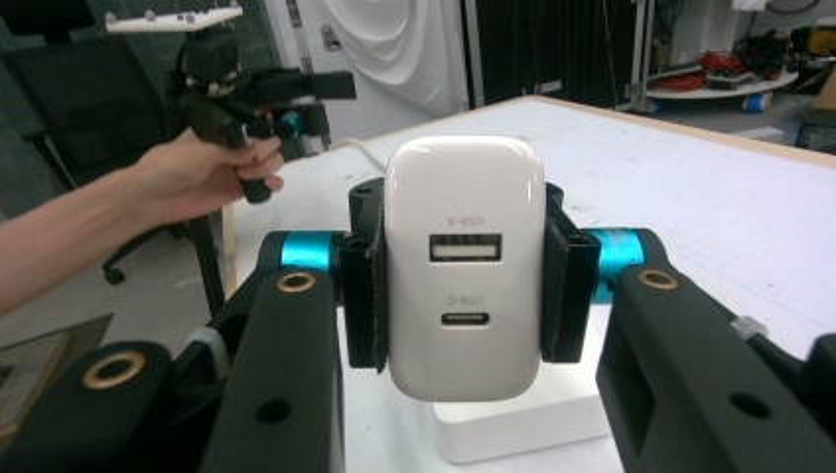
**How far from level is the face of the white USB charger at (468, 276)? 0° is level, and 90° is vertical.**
66°

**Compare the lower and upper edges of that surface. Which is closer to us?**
Upper

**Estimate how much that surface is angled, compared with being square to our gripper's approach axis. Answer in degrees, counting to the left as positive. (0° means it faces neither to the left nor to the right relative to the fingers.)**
1

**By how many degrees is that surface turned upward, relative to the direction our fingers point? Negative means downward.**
13

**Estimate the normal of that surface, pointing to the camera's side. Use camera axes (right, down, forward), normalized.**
[-0.02, 0.09, -1.00]

